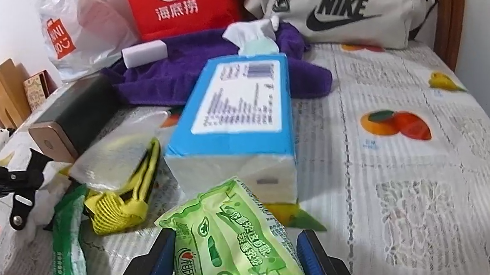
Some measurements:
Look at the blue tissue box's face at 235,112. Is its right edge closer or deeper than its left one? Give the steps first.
Normal (right, down, forward): x=-0.13, y=-0.74, z=-0.66
Result: Closer.
